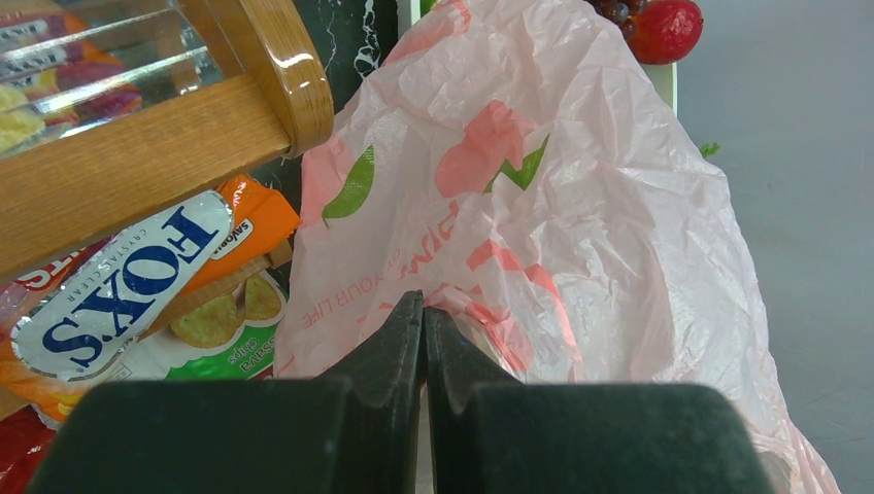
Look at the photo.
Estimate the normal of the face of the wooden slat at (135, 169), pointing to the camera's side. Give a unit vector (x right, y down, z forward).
(0.46, -0.07, -0.88)

